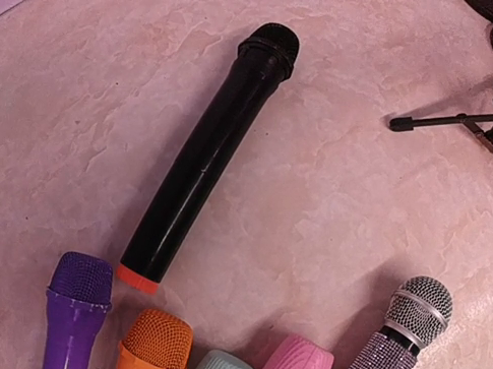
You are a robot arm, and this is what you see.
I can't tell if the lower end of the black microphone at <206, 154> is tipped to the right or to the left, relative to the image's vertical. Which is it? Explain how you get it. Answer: Ends: lower <132, 285>; upper <287, 28>
Result: Left
